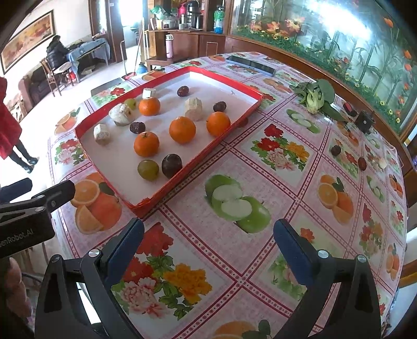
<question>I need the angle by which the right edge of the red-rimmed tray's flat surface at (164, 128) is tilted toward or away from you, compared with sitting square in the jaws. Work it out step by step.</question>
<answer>Normal (right, down, forward): x=0.09, y=-0.56, z=-0.83
Line between the fingertips: x=1.00, y=0.00, z=0.01
Result: 5 deg away.</answer>
